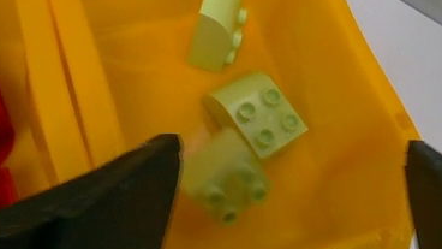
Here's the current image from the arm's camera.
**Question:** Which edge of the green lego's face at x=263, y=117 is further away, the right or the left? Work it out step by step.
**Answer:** Normal (right, down, forward): (0.18, -0.45, -0.88)
Result: Right

